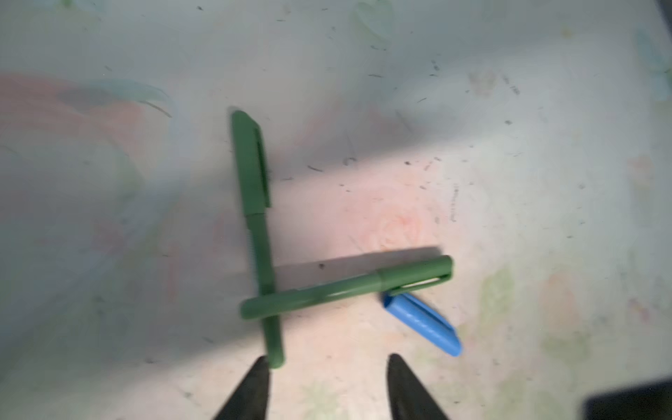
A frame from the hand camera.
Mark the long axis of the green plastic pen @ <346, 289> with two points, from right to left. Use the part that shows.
<454, 267> and <240, 310>

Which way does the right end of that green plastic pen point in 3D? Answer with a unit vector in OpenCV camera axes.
(0.96, -0.10, 0.27)

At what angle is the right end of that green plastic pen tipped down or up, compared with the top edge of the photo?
Up by 11°.

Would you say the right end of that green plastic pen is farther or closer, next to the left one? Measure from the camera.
Farther.

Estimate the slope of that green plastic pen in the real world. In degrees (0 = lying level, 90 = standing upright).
1°.

